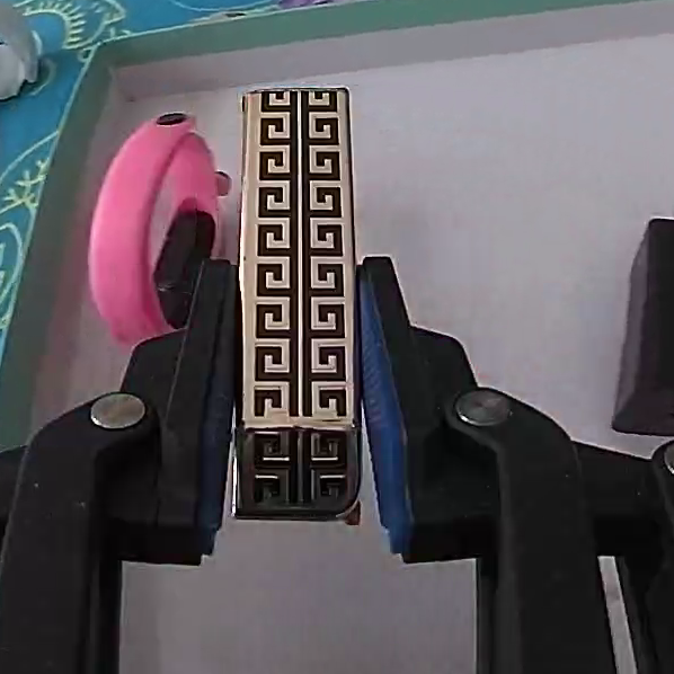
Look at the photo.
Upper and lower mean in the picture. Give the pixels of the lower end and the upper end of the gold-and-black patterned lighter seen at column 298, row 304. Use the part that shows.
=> column 301, row 518 and column 294, row 89
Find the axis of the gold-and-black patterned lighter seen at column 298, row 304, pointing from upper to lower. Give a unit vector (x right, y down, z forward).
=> [0.04, 0.97, -0.25]
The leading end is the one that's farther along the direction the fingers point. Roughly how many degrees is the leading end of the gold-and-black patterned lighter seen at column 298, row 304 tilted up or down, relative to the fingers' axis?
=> Up by 41°.
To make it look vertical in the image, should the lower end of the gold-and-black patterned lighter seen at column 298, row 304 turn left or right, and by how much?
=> Turn it left by 1°.
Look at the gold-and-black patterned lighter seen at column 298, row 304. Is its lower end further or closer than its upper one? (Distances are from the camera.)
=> Closer.
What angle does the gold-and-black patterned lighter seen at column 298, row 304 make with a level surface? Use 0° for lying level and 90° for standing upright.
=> 8°.
